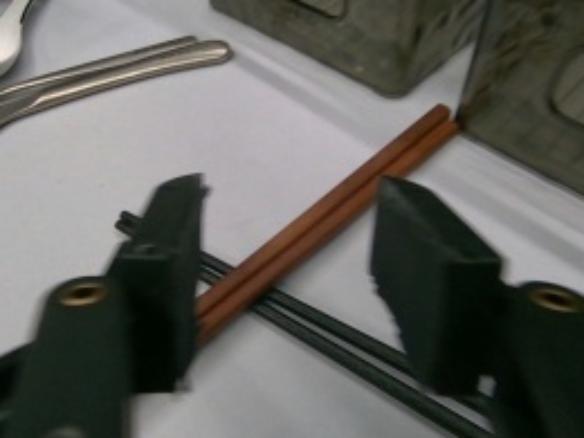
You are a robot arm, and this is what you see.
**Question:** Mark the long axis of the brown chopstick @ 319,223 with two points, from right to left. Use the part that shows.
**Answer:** 452,113 and 190,329

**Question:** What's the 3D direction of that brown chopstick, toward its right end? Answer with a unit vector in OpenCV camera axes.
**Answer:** [0.71, -0.57, 0.40]

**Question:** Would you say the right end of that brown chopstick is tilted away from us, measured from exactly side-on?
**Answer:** yes

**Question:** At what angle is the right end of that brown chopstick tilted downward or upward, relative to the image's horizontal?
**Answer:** 40° up

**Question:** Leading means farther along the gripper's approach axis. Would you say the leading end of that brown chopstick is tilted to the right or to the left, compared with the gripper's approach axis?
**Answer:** right

